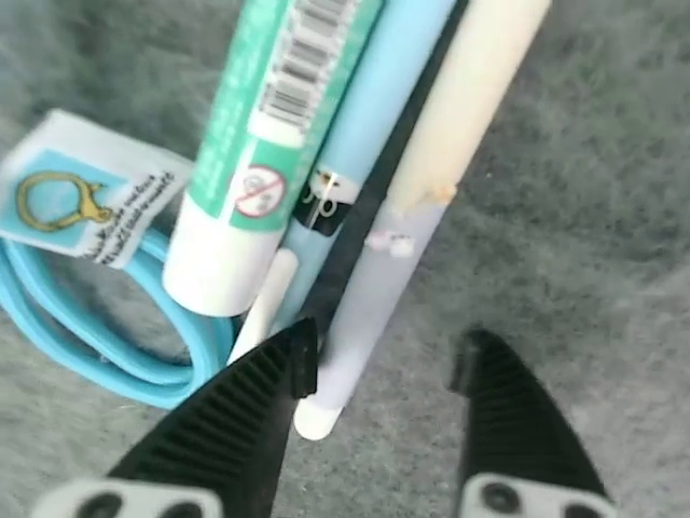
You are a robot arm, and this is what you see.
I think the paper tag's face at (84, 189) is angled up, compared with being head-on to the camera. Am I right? No.
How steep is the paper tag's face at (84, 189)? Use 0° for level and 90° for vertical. 25 deg.
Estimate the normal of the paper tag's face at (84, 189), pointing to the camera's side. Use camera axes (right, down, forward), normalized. [0.37, 0.58, -0.73]
